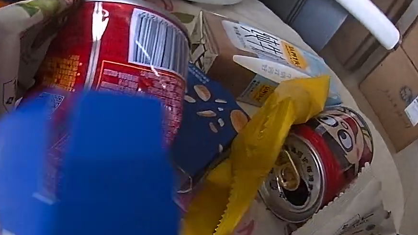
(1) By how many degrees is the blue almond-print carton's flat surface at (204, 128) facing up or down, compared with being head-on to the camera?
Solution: Up by 37 degrees.
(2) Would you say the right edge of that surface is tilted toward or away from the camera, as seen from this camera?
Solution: Away.
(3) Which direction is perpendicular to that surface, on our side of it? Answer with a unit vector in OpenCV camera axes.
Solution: (0.42, -0.58, -0.70)
